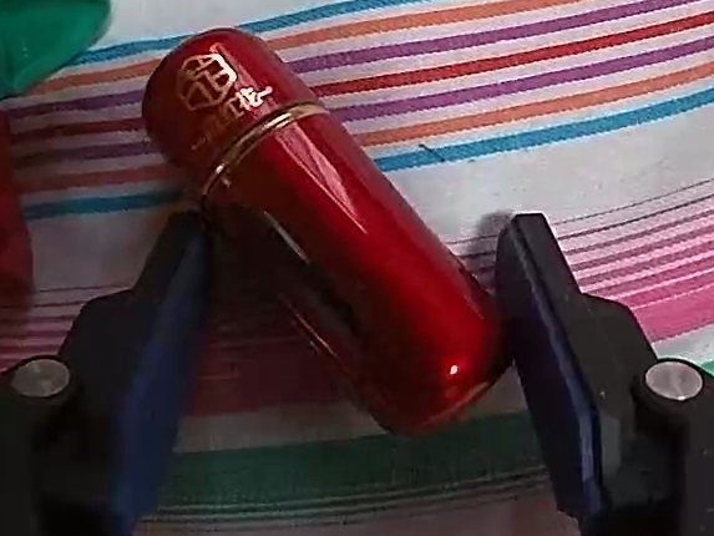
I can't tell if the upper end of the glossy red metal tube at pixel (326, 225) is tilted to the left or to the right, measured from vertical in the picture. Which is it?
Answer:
To the left.
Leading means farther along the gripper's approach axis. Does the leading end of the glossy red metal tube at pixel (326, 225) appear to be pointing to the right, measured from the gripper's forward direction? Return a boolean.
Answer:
False
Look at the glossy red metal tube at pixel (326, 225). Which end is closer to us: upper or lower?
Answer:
The lower end.
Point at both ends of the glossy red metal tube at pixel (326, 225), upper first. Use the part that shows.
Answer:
(186, 40) and (472, 402)
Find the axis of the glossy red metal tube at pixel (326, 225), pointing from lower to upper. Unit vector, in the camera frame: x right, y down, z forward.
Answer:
(-0.62, -0.78, 0.11)
